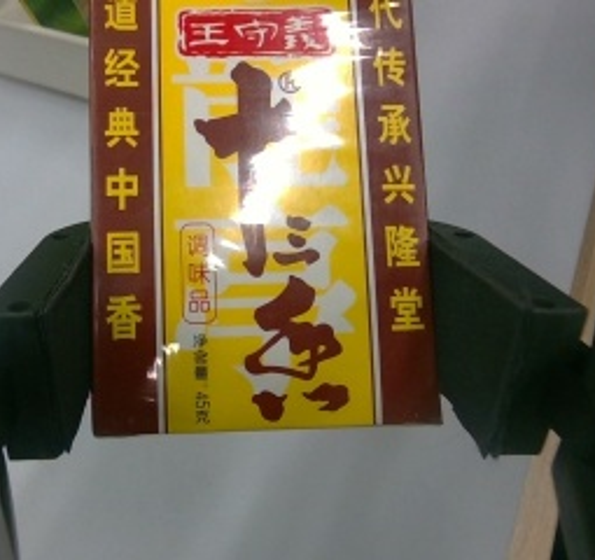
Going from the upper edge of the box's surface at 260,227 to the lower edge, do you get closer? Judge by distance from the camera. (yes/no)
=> Yes.
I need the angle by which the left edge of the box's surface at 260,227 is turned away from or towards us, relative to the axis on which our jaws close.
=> Towards us by 2 degrees.
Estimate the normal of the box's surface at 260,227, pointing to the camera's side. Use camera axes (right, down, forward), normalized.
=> [0.19, -0.11, -0.98]
